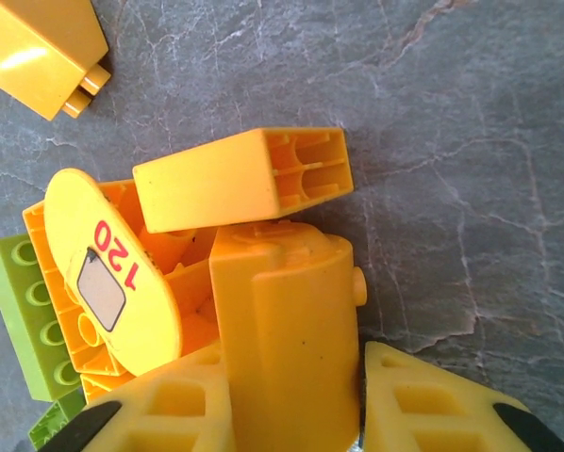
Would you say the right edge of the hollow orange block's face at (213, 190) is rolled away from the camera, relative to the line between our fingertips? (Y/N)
N
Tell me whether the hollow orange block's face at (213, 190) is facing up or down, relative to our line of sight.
Down.
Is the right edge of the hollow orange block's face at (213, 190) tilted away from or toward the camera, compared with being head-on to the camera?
Toward the camera.
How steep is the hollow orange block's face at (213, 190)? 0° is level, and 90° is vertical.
1°.
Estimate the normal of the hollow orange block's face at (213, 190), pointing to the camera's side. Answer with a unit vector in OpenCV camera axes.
[-0.56, 0.22, -0.80]
